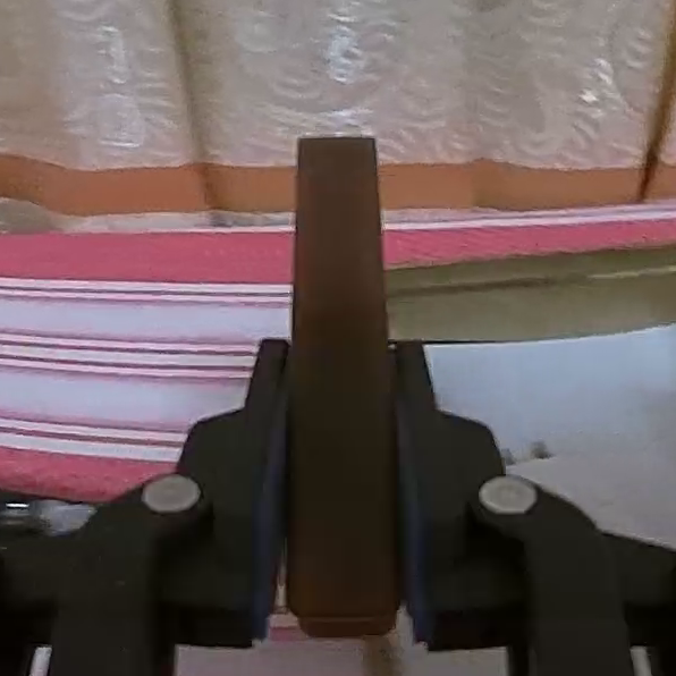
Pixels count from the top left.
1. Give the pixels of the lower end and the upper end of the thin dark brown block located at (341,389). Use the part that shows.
(344,636) and (338,138)
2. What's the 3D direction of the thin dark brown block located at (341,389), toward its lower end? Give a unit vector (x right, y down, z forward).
x=0.01, y=0.85, z=-0.52
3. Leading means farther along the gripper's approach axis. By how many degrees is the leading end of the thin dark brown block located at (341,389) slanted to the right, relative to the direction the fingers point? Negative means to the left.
-1
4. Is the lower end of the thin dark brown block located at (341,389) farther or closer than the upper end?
Closer
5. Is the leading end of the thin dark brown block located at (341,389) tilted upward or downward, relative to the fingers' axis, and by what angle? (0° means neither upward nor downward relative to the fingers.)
31° up
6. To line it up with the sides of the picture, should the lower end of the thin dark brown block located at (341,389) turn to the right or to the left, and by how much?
Turn it 1° left
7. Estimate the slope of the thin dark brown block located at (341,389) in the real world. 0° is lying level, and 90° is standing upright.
22°
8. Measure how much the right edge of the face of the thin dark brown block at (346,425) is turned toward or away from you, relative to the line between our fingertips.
1° toward
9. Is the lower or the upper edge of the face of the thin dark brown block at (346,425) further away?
Upper
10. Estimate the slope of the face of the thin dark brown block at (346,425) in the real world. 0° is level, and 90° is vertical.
21°
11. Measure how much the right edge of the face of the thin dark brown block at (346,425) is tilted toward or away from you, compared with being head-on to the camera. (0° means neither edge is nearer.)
0°
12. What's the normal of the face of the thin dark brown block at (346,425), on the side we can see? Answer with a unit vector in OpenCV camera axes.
x=-0.01, y=-0.52, z=-0.85
